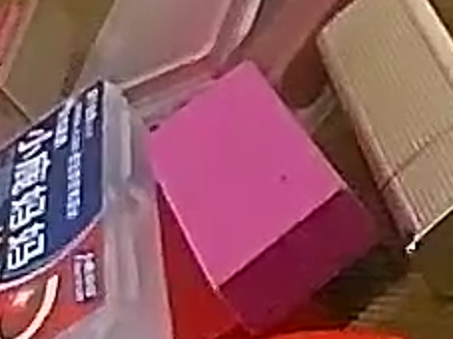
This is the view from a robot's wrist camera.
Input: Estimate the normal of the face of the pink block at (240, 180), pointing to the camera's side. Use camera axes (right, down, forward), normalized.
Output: x=-0.55, y=-0.65, z=-0.53
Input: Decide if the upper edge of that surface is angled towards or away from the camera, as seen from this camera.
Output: Away from the camera
